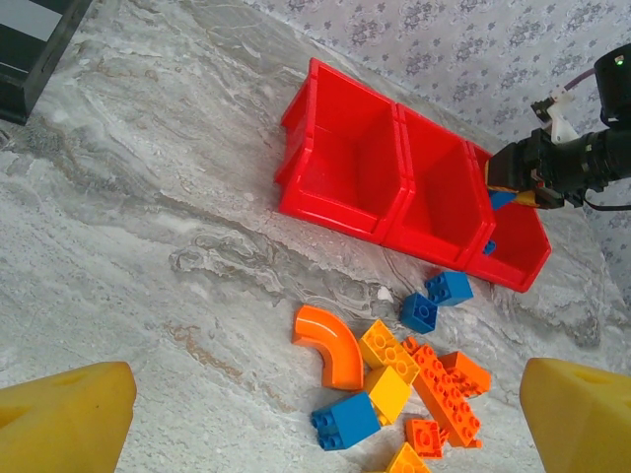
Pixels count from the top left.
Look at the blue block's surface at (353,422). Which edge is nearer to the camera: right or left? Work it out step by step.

Normal (right, down, forward): [0.46, -0.45, -0.76]
Result: The left edge.

